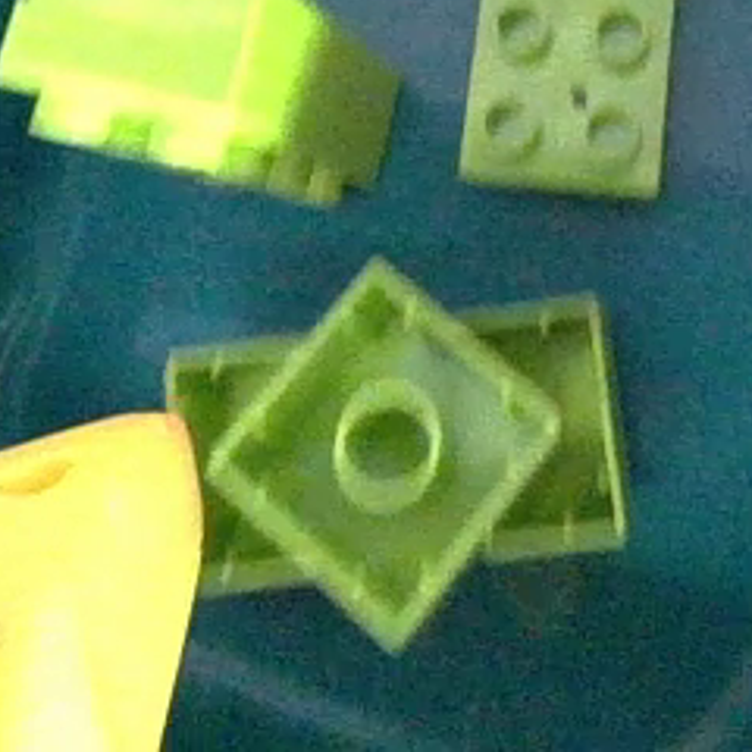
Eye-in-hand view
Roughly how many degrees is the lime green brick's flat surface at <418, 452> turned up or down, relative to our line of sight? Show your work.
Normal (right, down, forward): [-0.26, -0.08, -0.96]
Result: up by 1 degree

